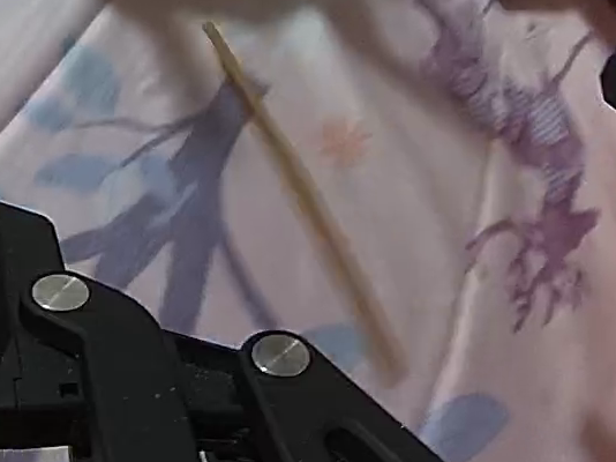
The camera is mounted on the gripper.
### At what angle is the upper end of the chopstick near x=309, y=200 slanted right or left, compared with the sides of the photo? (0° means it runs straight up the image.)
Left by 29°

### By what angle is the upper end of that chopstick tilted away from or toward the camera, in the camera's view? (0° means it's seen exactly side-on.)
Away from the camera by 7°

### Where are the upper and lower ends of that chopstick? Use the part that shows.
x=204, y=23 and x=400, y=380

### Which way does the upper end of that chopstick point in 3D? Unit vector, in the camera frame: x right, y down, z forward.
[-0.50, -0.86, 0.08]

